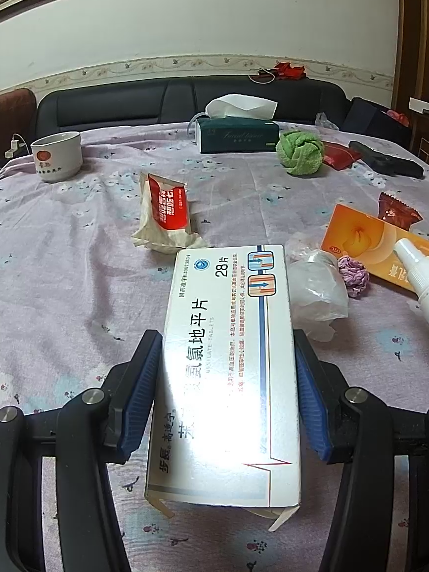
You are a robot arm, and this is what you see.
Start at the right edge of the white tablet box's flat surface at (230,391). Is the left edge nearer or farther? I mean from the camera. farther
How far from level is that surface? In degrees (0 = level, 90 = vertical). 15°
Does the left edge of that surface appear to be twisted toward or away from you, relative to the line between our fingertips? away
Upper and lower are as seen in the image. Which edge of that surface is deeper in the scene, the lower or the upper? upper
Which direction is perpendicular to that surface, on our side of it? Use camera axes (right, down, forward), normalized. [-0.18, -0.61, -0.77]
